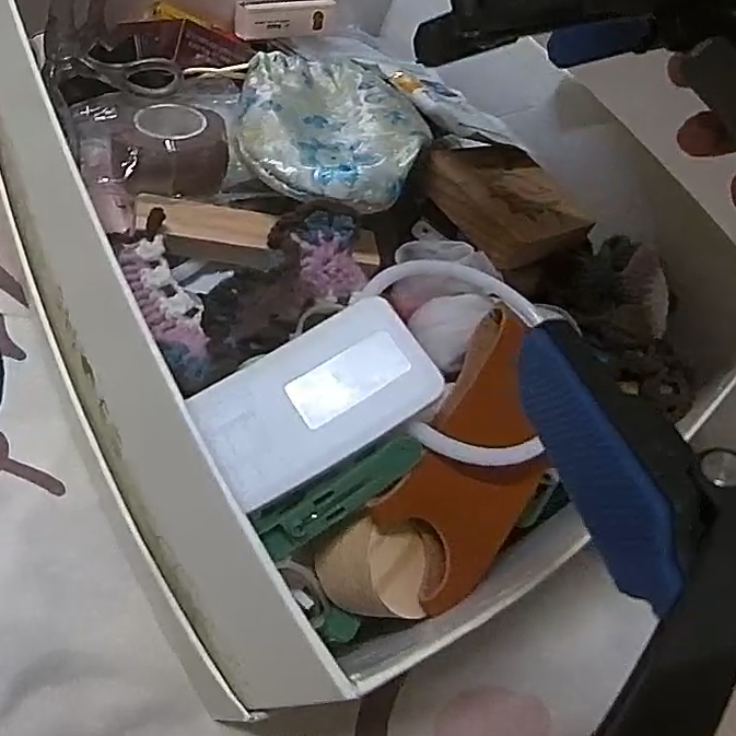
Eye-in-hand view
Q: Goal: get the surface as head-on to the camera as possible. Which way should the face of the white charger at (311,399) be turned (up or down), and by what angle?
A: Turn it 15 deg down.
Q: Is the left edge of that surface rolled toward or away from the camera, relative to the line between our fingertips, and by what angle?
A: 9 deg away from the camera.
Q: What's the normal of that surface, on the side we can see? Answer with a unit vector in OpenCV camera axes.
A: x=0.01, y=-0.31, z=-0.95
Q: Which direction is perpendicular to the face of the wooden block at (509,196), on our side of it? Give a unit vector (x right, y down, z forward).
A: x=0.42, y=-0.59, z=-0.68
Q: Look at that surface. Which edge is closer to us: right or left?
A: The left edge.
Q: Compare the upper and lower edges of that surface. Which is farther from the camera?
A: The upper edge.
